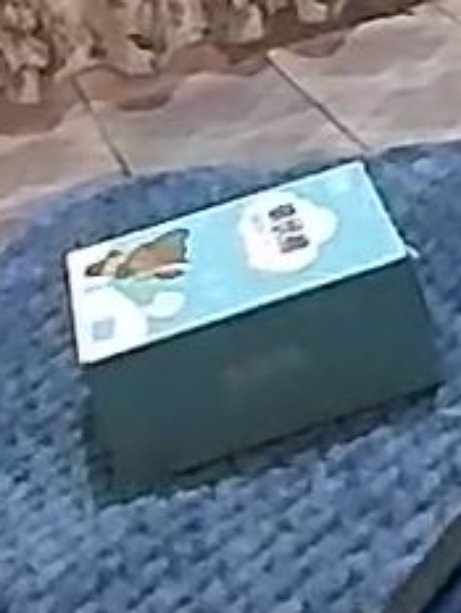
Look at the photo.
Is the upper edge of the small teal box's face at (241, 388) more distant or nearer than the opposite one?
Nearer
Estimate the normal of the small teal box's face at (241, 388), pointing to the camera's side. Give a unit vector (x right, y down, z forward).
(0.13, 0.37, -0.92)
